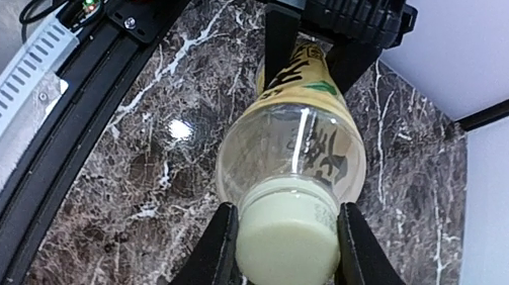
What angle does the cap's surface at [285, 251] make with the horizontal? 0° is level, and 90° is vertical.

48 degrees

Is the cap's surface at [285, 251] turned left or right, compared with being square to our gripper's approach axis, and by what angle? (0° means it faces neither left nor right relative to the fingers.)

4 degrees left

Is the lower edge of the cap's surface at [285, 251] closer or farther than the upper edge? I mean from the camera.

Farther

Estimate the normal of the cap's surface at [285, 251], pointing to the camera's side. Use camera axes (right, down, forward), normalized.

(-0.16, 0.25, -0.96)

